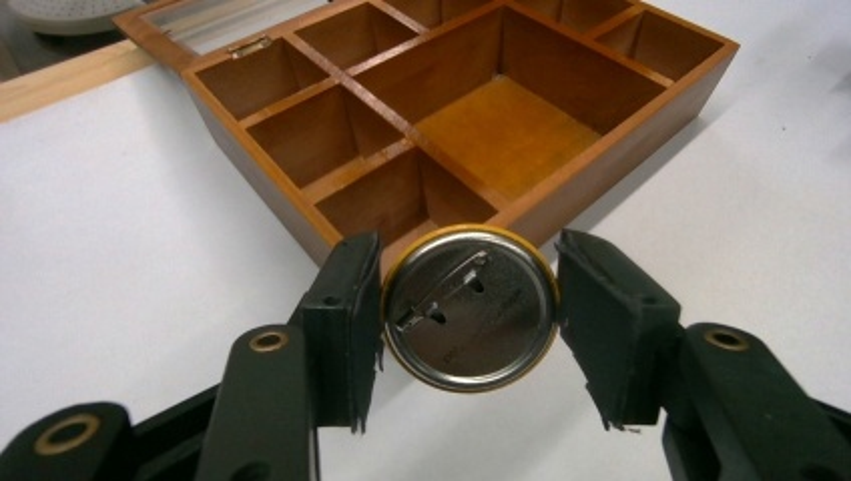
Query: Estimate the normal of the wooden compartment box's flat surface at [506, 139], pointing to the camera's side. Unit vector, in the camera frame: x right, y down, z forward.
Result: (-0.02, -0.58, -0.82)
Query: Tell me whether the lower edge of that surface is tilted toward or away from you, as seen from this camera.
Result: Toward
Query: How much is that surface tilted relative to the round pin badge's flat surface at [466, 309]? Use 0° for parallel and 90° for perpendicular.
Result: 37°
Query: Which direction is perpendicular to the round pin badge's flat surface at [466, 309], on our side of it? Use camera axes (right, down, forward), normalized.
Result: (-0.02, 0.04, -1.00)
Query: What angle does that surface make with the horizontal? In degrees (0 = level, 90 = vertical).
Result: 37°
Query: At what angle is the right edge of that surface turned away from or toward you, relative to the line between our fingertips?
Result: 1° toward
